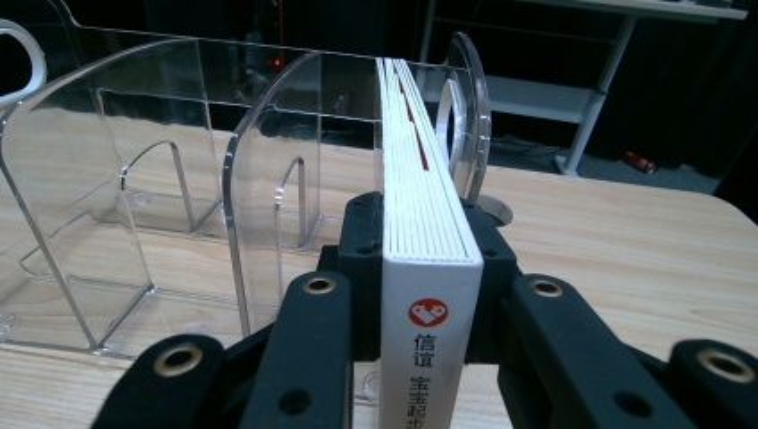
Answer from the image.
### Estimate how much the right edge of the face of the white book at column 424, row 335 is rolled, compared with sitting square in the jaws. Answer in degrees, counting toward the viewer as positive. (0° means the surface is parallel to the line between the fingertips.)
-2

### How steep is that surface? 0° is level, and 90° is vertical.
80 degrees

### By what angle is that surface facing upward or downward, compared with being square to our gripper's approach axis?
8 degrees down

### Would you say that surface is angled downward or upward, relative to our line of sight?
down

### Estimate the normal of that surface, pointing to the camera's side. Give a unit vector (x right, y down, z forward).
[0.04, 0.42, -0.91]

